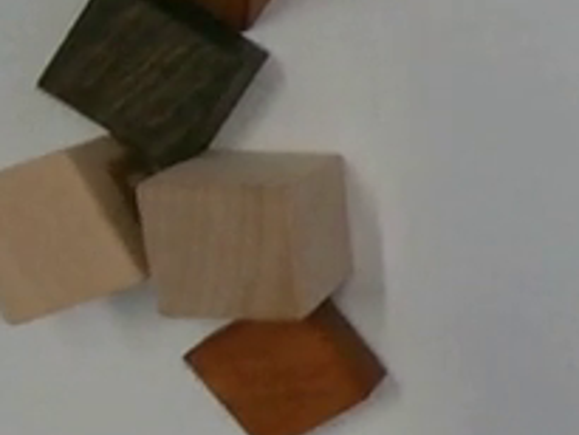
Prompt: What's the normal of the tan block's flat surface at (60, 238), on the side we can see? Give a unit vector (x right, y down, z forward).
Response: x=-0.35, y=0.28, z=-0.89

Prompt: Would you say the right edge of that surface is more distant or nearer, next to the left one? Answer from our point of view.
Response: nearer

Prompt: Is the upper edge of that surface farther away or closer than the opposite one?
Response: closer

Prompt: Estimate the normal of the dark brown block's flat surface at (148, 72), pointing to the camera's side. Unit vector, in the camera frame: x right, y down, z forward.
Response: x=-0.34, y=0.27, z=-0.90

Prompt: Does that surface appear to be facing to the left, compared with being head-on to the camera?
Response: yes

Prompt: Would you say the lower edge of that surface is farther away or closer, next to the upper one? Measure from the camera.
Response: farther away

